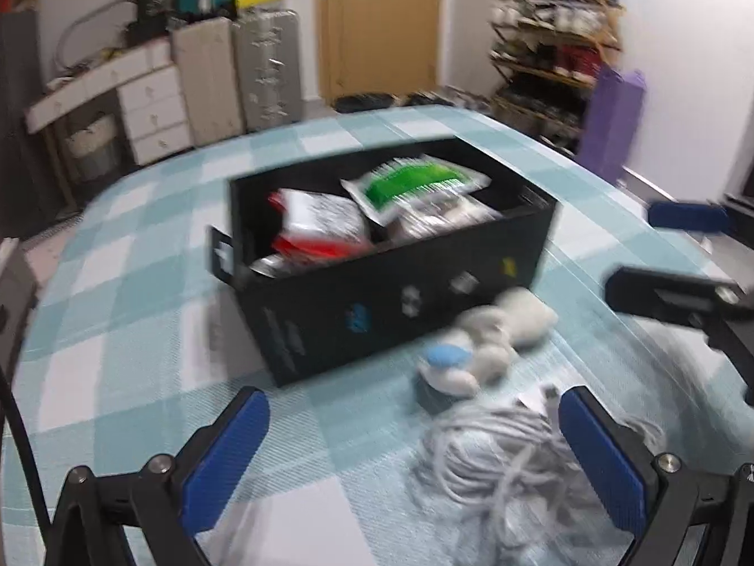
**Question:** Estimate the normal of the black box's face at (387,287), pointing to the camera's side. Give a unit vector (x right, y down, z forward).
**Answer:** (0.38, 0.60, -0.70)

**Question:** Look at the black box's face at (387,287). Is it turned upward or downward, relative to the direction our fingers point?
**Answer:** Downward.

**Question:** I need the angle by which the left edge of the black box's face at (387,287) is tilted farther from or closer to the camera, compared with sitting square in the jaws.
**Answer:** 27° closer to the camera.

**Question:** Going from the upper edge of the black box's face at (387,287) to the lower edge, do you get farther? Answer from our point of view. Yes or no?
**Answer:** Yes.

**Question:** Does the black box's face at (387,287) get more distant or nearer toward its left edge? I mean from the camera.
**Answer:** Nearer.

